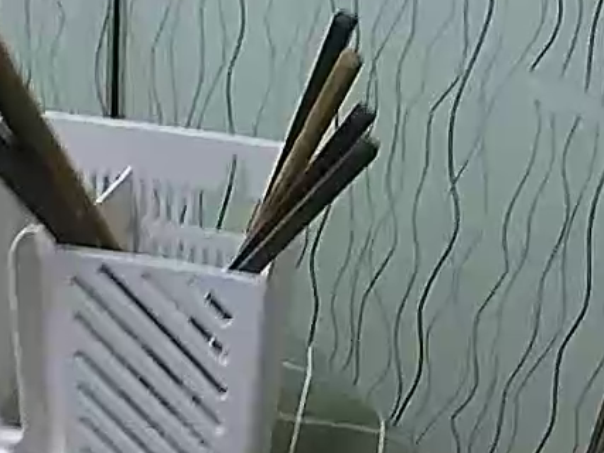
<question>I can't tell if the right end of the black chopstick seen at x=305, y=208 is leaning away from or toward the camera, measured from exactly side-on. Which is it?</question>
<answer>Toward the camera.</answer>
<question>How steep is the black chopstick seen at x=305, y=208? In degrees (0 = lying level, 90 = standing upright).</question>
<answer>49 degrees.</answer>
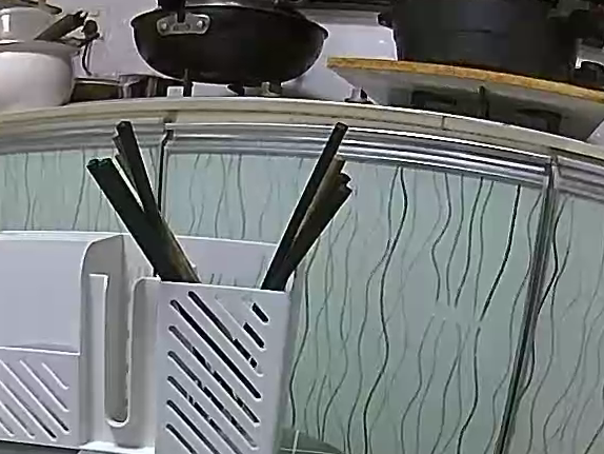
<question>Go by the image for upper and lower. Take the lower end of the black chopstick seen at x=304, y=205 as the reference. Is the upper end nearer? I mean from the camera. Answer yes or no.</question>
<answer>Yes.</answer>
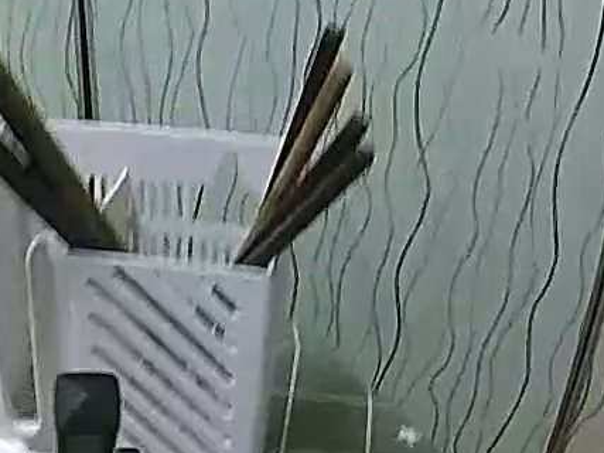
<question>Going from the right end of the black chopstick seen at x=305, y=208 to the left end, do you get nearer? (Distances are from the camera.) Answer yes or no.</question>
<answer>No.</answer>
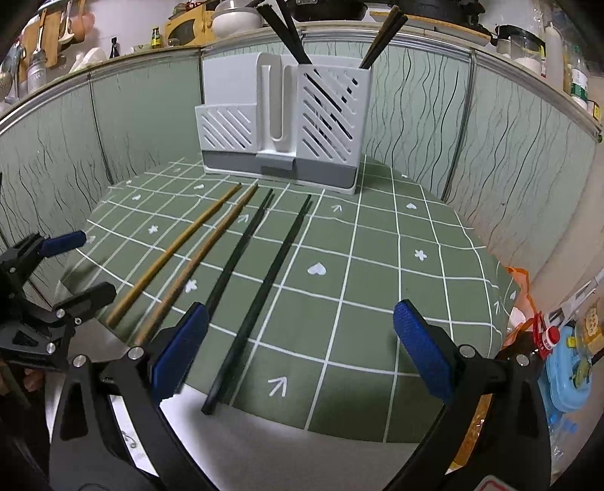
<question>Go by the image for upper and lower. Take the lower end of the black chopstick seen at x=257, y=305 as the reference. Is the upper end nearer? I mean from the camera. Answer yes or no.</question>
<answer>No.</answer>
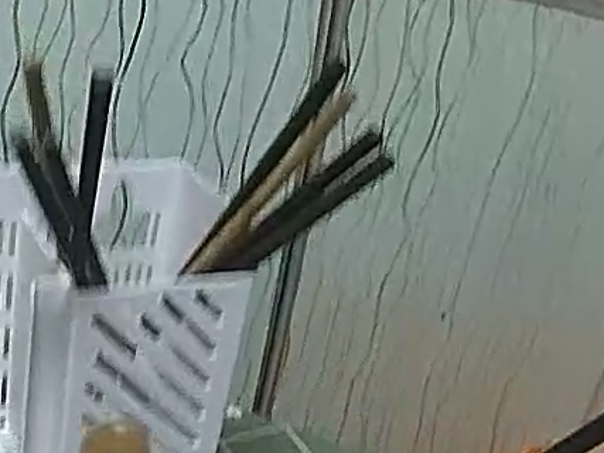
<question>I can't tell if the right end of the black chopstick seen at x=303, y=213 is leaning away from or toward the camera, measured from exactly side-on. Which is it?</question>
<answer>Toward the camera.</answer>
